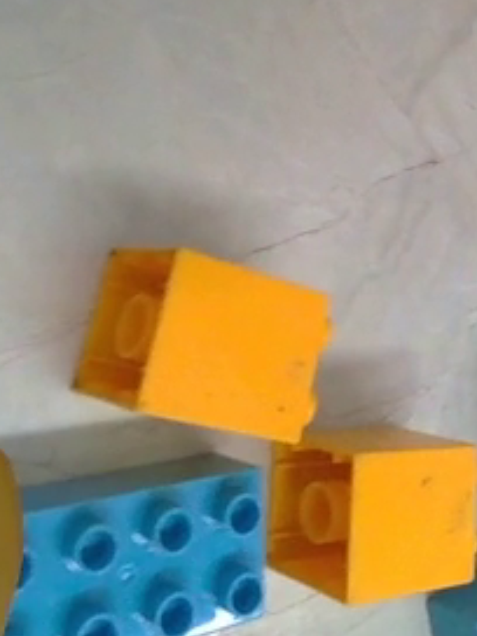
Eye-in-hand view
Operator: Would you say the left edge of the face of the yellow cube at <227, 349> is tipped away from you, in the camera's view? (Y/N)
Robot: N
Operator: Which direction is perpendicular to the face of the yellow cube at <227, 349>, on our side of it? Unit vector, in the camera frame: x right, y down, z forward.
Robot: x=0.52, y=0.06, z=-0.85
